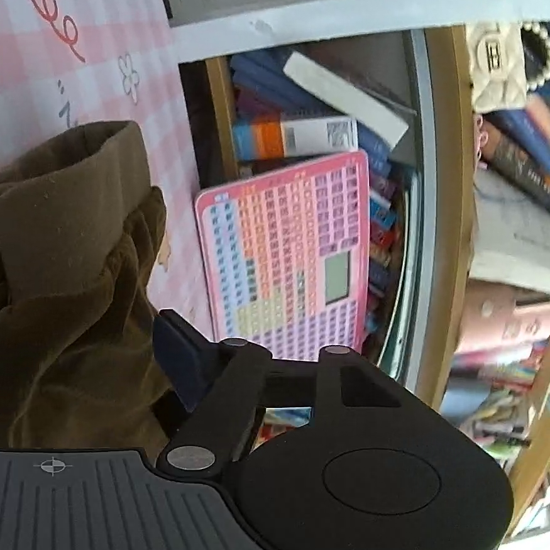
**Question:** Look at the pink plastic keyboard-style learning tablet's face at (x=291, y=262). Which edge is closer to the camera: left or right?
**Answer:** left

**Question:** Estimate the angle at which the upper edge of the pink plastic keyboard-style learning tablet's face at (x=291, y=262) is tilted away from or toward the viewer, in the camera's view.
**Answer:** toward by 30 deg

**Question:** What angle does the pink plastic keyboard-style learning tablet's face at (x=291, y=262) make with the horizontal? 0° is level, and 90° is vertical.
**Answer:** 63 deg

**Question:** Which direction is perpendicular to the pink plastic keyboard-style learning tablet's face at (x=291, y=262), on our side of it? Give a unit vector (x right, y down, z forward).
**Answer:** [0.40, 0.47, -0.78]

